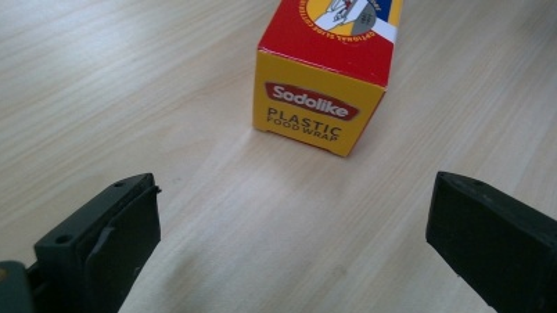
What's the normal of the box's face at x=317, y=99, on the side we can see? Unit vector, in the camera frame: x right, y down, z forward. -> [-0.28, 0.79, -0.55]
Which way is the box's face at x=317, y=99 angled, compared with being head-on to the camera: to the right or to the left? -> to the left
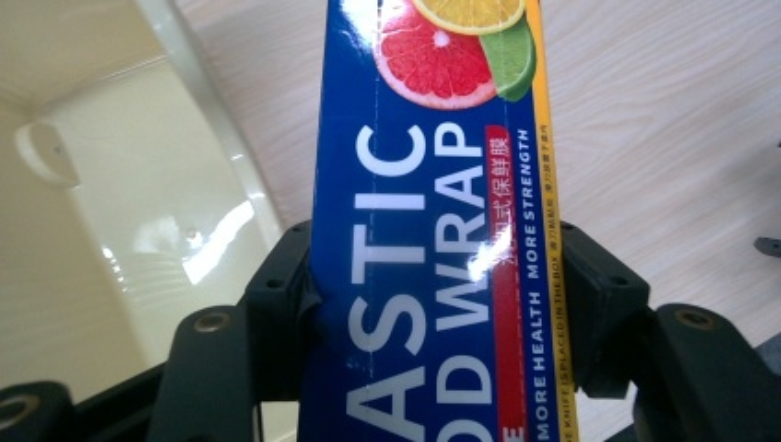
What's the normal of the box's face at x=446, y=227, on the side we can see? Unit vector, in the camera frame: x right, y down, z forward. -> [0.00, -0.25, -0.97]
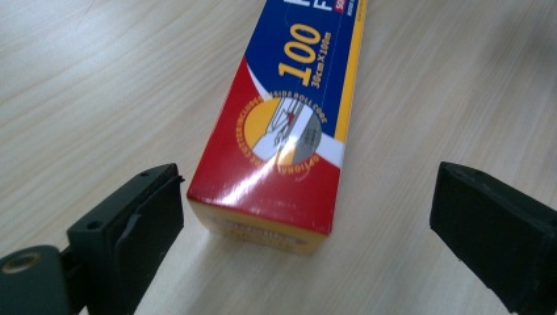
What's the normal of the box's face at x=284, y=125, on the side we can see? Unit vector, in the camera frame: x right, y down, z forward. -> [0.06, -0.40, -0.91]
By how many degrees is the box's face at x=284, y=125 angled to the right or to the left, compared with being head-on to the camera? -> to the right by 5 degrees
